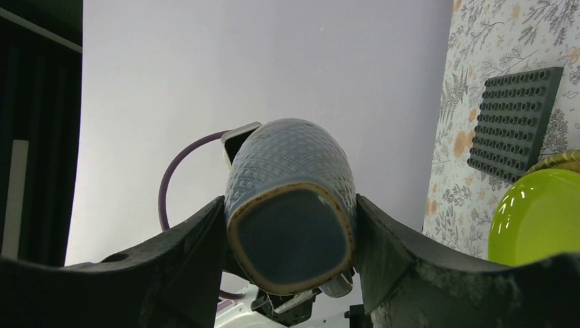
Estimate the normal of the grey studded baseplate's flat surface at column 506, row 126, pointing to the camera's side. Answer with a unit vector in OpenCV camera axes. (-0.99, -0.12, 0.11)
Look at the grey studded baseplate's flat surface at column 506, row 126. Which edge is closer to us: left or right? Right.
